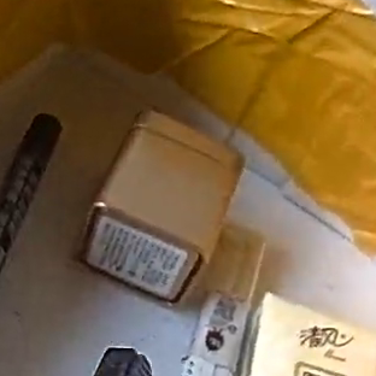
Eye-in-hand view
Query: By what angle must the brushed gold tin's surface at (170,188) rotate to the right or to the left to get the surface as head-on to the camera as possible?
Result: Turn it 16 degrees left.
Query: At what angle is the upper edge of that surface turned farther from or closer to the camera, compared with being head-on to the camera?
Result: 32 degrees farther.
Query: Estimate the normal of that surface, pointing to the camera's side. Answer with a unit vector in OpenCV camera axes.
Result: [0.26, -0.51, -0.82]
